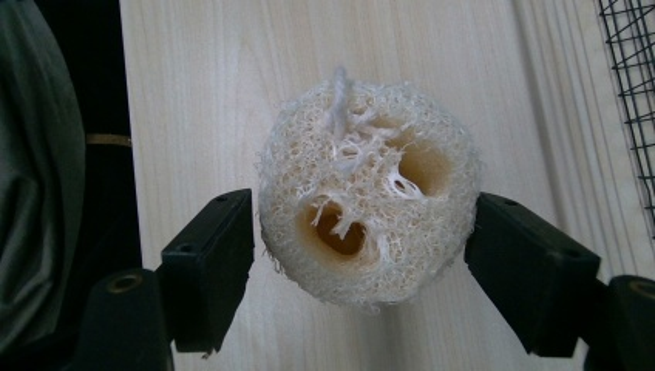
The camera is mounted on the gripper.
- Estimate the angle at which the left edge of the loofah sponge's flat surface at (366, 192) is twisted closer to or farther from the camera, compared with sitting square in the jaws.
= 0°
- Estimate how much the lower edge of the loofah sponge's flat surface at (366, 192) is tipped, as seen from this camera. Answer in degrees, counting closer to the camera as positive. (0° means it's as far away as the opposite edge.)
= -5
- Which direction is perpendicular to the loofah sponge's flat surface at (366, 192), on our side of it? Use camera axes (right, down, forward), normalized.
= (0.02, 0.07, -1.00)
